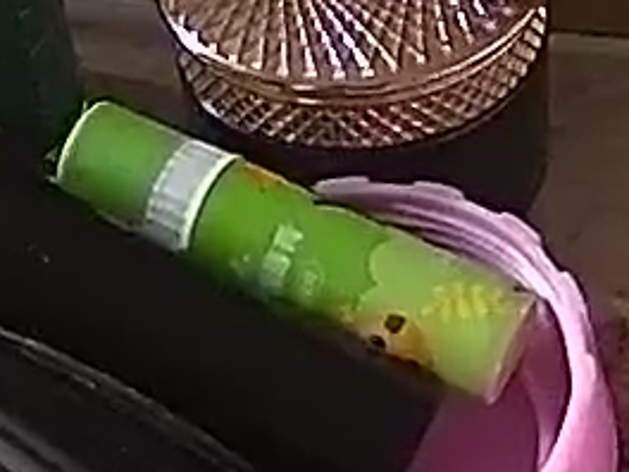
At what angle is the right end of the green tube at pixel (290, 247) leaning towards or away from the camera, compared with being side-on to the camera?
Towards the camera by 14 deg
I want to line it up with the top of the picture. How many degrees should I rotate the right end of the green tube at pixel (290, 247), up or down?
Turn it up by 26 deg
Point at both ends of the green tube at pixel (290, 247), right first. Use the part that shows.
(520, 356) and (61, 137)
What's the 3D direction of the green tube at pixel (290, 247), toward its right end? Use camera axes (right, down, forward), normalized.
x=0.88, y=0.42, z=-0.23
